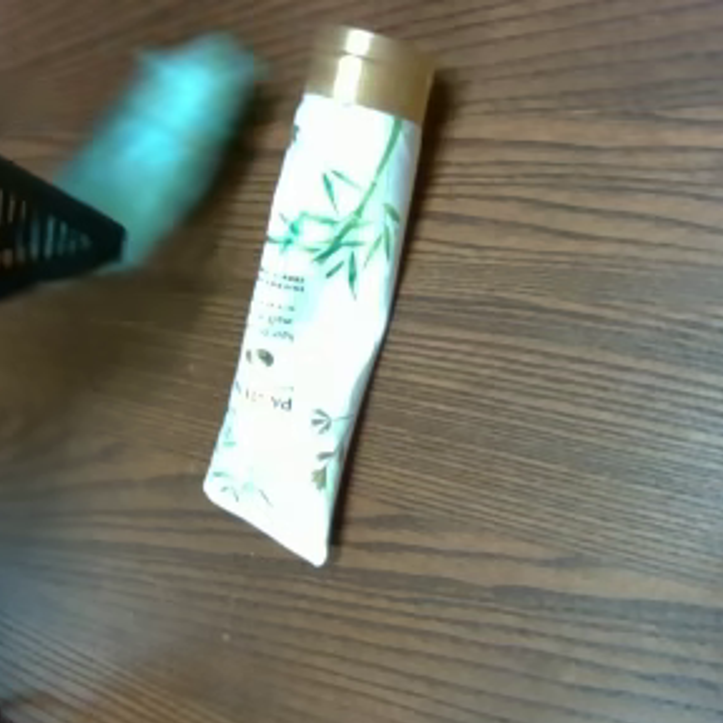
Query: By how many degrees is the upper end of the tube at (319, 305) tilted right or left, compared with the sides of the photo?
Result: Right by 14°
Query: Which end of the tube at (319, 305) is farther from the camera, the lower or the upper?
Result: The lower end
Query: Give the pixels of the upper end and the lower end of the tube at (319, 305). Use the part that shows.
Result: (387, 38) and (257, 551)
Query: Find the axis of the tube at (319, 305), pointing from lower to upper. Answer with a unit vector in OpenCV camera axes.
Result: x=0.26, y=-0.94, z=-0.23
